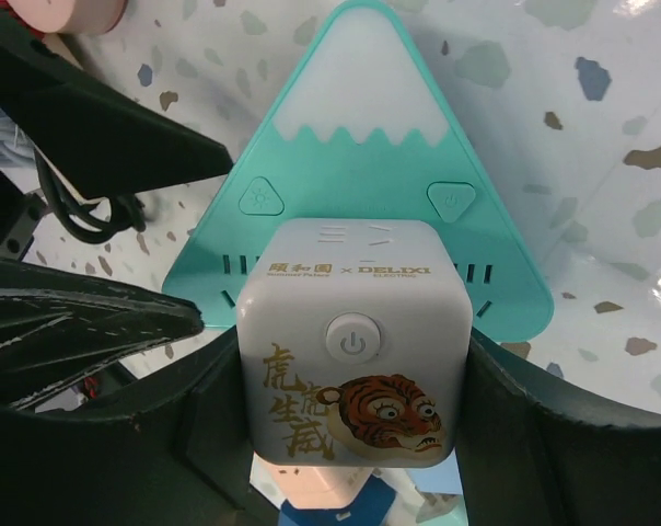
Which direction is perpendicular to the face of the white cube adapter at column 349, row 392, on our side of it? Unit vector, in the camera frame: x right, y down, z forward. (-0.07, 0.33, -0.94)
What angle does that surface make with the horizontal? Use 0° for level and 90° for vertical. 32 deg
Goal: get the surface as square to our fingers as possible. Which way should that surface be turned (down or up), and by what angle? turn it 30 deg down
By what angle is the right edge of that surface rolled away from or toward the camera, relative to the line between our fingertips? 0 deg
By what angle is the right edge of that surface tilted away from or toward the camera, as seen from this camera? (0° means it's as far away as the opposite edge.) 2 deg toward the camera
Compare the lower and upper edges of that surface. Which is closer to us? the upper edge
